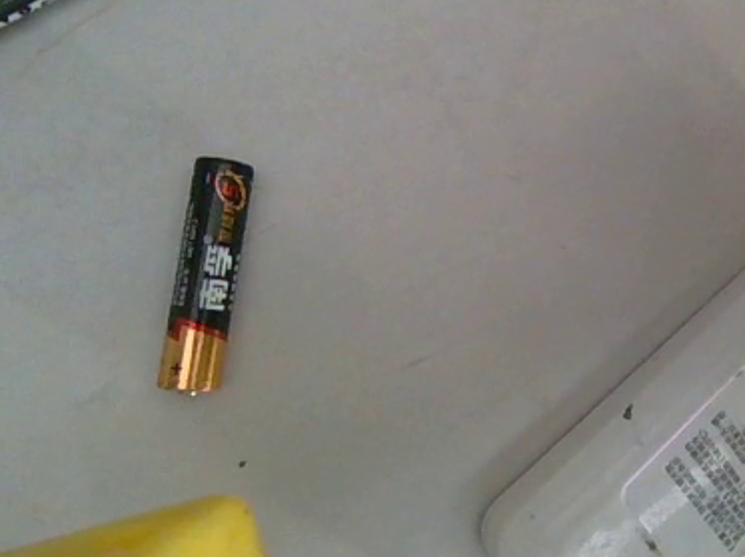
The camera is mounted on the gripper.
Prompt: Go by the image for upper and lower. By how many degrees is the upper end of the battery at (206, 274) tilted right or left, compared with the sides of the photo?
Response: Right by 9°.

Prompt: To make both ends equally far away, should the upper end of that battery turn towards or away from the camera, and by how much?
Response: 0°.

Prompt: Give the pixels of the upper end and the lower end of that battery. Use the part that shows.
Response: (225, 159) and (187, 394)

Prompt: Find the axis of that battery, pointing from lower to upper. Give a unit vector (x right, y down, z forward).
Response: (0.13, -0.99, 0.01)

